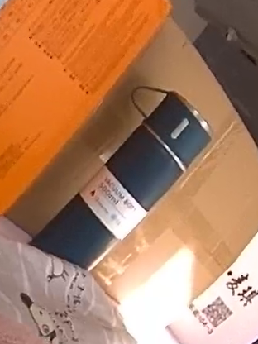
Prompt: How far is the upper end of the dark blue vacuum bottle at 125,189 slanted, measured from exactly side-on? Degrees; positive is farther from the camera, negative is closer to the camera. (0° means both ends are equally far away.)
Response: -3

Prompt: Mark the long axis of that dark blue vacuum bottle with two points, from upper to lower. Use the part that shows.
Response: 195,110 and 50,265

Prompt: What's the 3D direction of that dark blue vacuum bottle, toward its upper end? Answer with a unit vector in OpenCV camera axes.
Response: (0.71, -0.70, -0.03)

